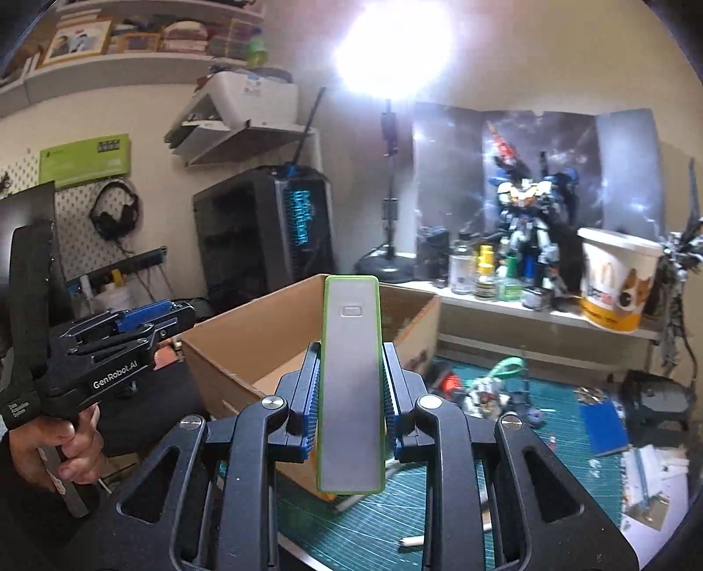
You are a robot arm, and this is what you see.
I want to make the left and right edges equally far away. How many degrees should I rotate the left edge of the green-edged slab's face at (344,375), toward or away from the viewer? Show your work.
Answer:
Normal (right, down, forward): [-0.02, -0.56, -0.83]
Result: Turn it toward the viewer by 2°
